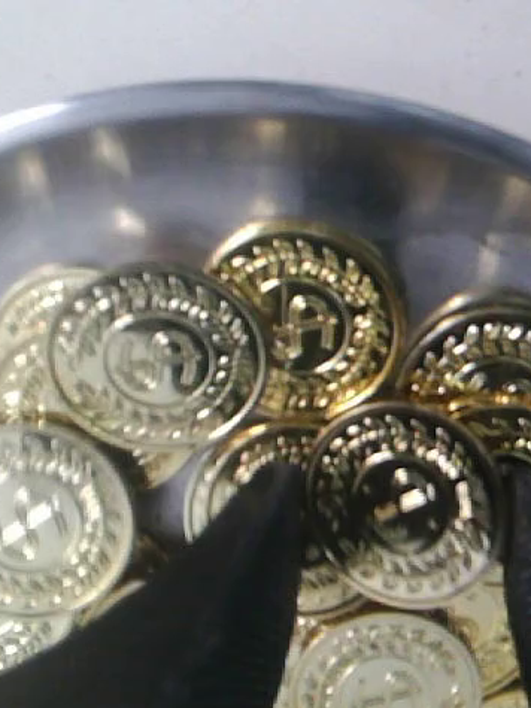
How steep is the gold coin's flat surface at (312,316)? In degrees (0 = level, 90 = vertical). 4°
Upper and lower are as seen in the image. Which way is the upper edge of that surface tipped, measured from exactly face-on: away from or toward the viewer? toward the viewer
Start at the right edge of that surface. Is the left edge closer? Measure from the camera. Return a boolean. false
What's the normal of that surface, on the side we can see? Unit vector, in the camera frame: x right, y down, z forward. x=-0.20, y=0.33, z=-0.92
